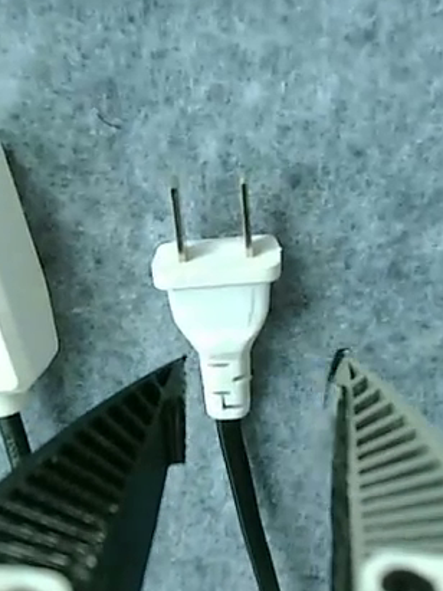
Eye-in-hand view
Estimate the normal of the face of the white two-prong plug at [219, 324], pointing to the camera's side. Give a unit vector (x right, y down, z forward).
[-0.04, 0.43, -0.90]
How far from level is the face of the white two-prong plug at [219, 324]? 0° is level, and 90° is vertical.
5°.
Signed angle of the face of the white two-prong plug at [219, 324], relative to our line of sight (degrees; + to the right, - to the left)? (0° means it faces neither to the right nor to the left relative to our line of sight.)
-3
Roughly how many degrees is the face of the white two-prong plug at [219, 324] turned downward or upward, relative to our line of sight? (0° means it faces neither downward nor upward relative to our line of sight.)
28° downward.
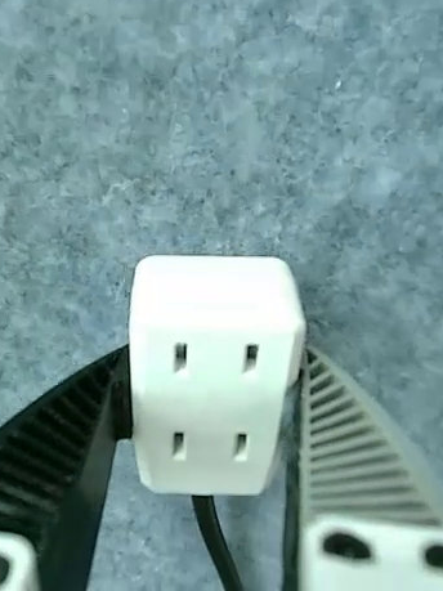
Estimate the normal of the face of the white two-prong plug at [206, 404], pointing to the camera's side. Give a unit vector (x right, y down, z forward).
[-0.06, 0.49, -0.87]
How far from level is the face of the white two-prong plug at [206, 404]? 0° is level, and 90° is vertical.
10°.
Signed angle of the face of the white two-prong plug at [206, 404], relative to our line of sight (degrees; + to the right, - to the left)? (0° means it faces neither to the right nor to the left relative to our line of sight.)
-6
